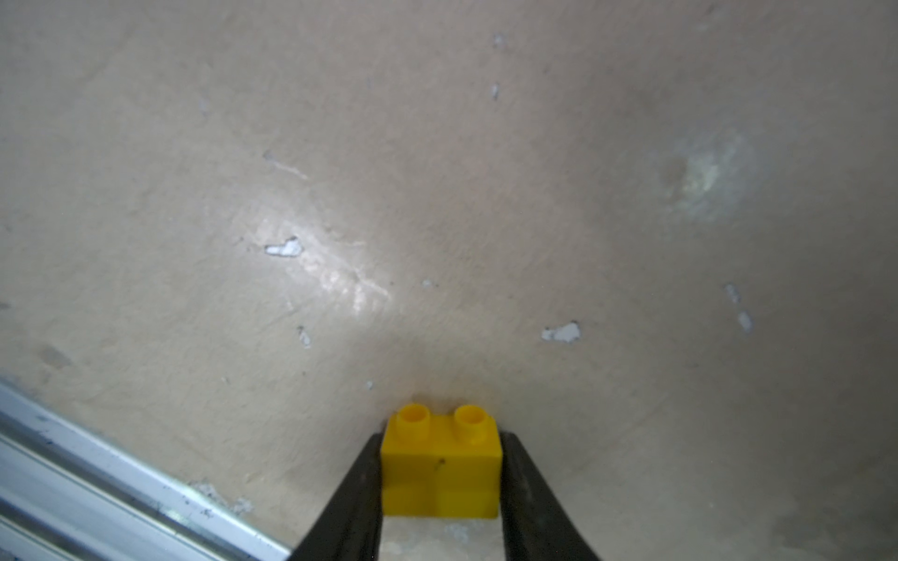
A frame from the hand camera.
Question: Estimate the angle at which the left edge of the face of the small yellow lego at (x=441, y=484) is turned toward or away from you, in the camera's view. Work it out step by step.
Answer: Normal (right, down, forward): [0.03, 0.24, -0.97]
Result: 1° toward.

